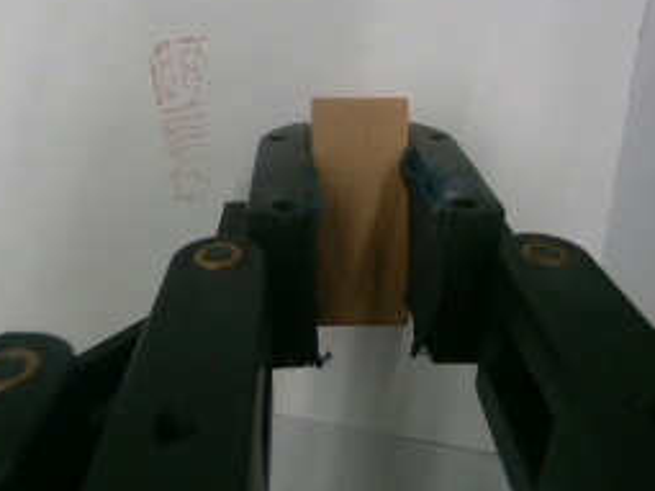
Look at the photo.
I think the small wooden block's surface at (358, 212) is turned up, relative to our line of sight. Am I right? nope
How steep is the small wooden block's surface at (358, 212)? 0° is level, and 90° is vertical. 9 degrees
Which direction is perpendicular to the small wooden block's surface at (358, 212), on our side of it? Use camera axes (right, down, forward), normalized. [-0.03, 0.22, -0.98]
